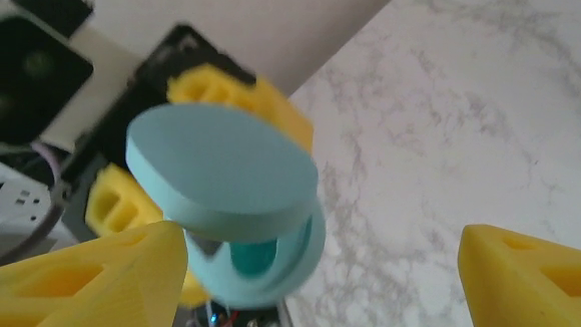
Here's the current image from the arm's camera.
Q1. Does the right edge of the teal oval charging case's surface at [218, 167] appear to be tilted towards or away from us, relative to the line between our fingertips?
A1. Away from us.

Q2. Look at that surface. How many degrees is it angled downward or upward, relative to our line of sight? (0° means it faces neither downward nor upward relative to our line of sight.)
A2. 48° upward.

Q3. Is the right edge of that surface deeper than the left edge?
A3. Yes.

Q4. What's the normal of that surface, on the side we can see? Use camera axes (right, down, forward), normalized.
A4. (0.23, -0.75, -0.63)

